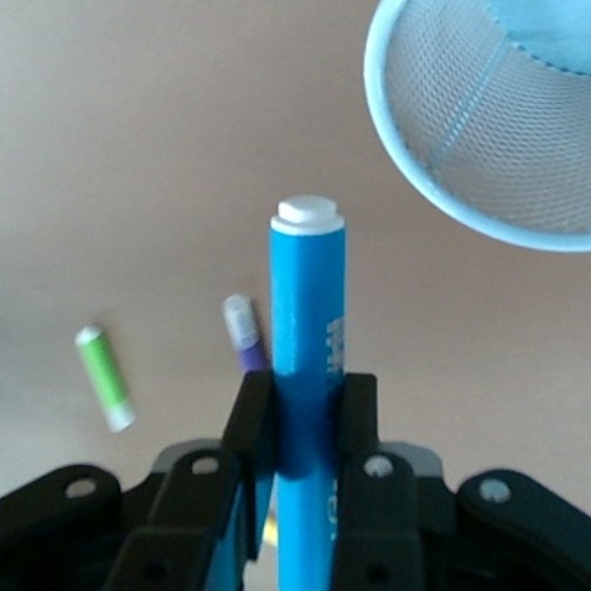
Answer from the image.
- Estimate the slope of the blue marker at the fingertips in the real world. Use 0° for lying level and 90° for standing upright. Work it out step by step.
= Ends: upper x=305, y=196; lower x=307, y=590
Axis, lower to upper (right, down, forward): (-0.01, -0.93, -0.36)
Up: (-0.48, 0.68, -0.55)
Result: 25 degrees
